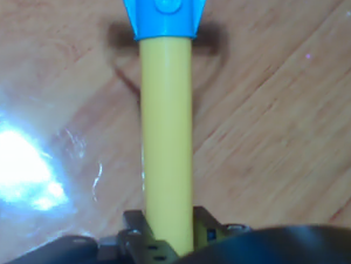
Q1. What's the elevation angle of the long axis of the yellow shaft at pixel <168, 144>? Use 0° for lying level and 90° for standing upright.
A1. 8 degrees

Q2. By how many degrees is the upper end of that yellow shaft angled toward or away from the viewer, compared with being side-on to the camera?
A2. 0 degrees

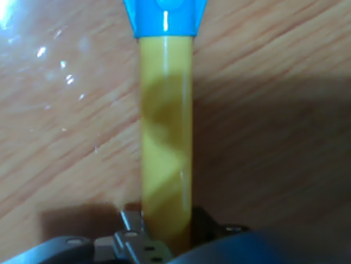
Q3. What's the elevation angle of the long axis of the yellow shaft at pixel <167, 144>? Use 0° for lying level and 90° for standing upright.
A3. 7 degrees

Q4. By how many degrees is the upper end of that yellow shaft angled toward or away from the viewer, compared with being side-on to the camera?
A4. toward the viewer by 5 degrees

